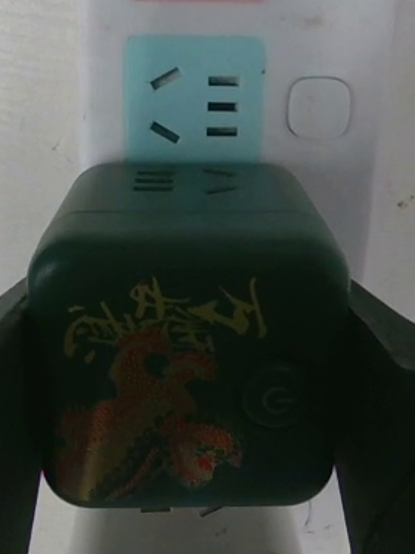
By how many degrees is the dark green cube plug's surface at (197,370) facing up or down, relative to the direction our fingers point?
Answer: 36 degrees up
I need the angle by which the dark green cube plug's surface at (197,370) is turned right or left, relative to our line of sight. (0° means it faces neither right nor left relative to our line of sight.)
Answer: 3 degrees right
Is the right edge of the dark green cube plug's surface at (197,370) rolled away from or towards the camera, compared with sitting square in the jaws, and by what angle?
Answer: 3 degrees away
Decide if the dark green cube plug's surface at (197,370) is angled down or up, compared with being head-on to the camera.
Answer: Down
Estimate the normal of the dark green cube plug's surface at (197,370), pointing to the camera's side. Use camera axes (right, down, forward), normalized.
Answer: x=0.06, y=0.35, z=-0.94
